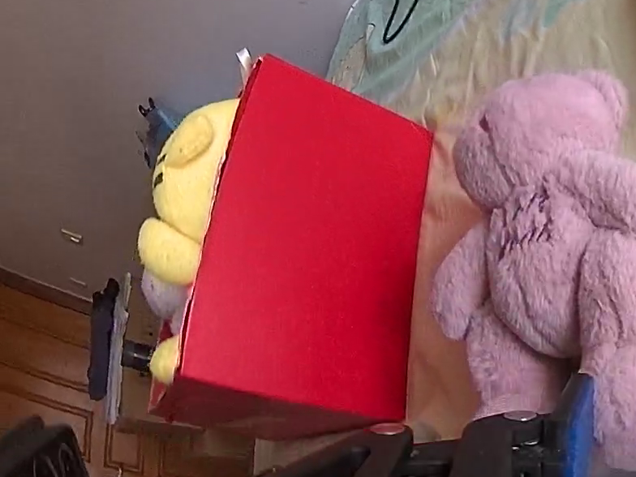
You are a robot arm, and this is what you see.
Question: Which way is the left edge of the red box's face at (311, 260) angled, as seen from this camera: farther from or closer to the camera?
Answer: closer

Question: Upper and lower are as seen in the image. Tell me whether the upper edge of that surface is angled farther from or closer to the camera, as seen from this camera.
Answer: farther

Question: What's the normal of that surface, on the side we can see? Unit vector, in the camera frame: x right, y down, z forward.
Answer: x=0.35, y=-0.30, z=-0.89

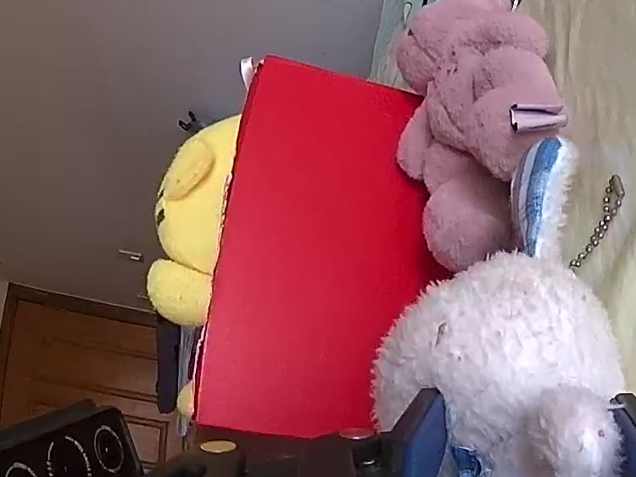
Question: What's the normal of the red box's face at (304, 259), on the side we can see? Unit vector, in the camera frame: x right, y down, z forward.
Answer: x=0.19, y=-0.31, z=-0.93

